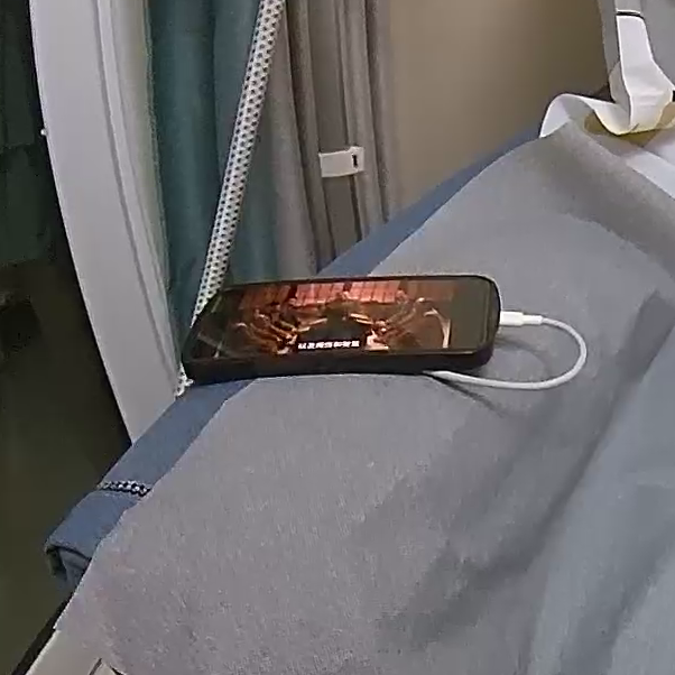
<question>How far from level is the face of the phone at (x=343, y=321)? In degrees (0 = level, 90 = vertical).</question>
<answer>8 deg</answer>
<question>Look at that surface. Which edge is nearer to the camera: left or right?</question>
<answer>right</answer>
